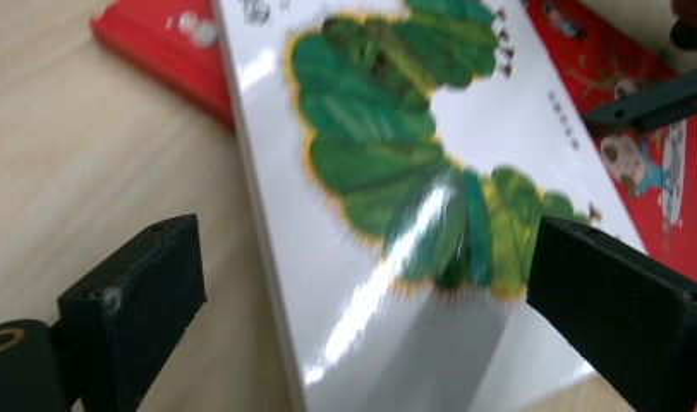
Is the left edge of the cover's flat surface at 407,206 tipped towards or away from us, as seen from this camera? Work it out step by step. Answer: Normal (right, down, forward): x=0.30, y=-0.32, z=-0.90
Result: Towards us
